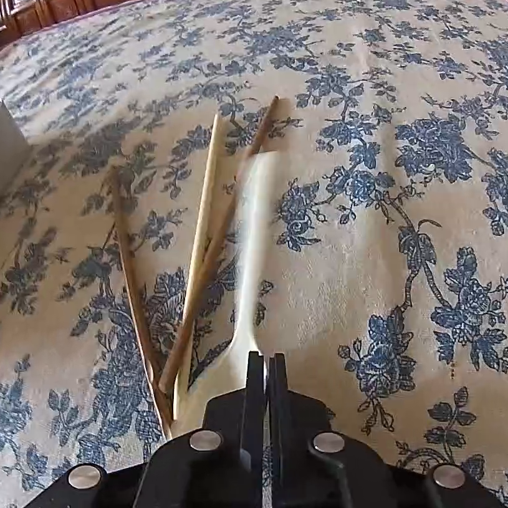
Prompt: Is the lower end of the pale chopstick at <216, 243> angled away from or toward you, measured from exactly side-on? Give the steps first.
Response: Ends: lower <164, 392>; upper <275, 96>
Axis, upper to lower (right, down, forward): [-0.24, 0.79, -0.56]
Result: Toward

